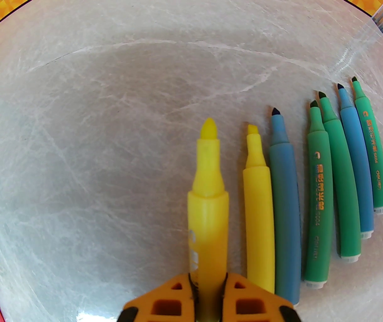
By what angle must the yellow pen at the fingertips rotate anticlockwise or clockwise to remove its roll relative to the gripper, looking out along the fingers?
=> Turn it 1° anticlockwise.
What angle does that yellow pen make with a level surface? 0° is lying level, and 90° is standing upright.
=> 10°.
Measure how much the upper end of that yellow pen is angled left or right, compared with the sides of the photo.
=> 0°.
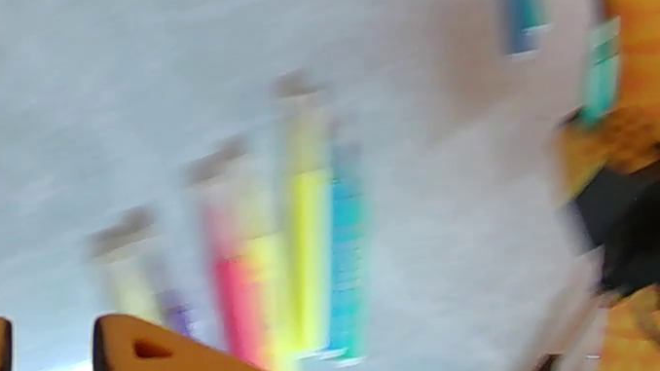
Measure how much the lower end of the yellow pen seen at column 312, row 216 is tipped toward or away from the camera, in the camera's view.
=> 5° away.
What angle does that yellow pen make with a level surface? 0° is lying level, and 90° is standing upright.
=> 7°.
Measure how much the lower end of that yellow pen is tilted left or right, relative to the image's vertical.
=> 1° right.
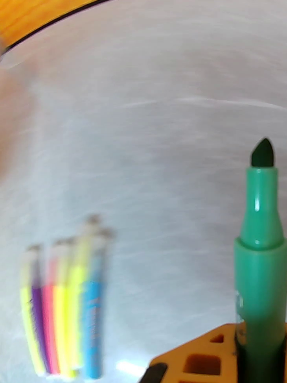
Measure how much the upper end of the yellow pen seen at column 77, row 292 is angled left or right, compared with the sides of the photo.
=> 5° right.
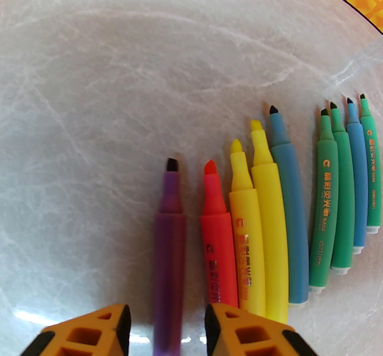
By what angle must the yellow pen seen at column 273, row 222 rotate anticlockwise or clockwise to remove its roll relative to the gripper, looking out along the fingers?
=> Turn it 8° clockwise.
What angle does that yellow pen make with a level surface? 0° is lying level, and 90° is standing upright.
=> 3°.
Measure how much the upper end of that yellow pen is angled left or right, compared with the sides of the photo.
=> 6° left.
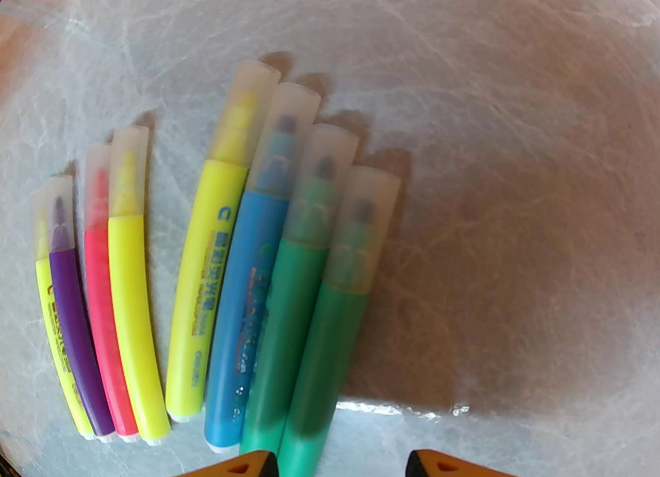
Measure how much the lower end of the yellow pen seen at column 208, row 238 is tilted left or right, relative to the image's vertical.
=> 12° left.
